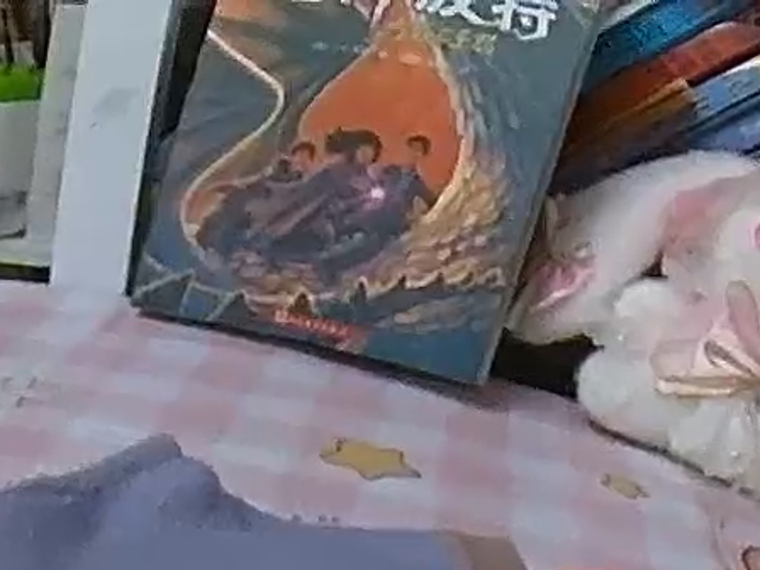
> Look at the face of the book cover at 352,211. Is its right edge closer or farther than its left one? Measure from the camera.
Closer
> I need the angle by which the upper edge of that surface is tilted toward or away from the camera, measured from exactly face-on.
10° away
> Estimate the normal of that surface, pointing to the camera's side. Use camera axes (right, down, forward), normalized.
(-0.31, -0.10, -0.95)
